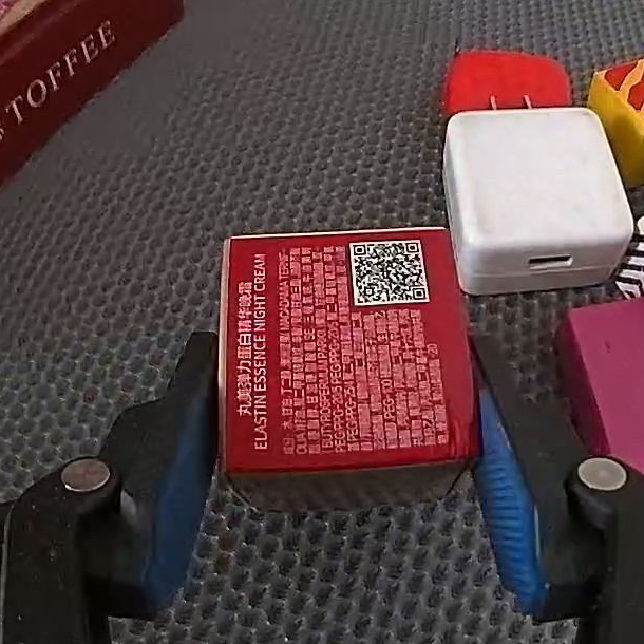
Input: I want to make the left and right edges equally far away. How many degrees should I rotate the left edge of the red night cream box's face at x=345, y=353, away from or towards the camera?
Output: Turn it 3° towards the camera
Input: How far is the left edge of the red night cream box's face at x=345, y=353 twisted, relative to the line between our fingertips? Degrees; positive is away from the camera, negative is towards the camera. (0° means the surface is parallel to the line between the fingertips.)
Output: 4
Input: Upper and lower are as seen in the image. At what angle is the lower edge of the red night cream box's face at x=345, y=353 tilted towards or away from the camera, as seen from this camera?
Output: 21° towards
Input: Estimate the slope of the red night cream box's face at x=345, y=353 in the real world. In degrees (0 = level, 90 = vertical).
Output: 8°
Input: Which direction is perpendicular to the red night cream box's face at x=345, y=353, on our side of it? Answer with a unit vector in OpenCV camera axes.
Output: x=-0.08, y=-0.39, z=-0.91
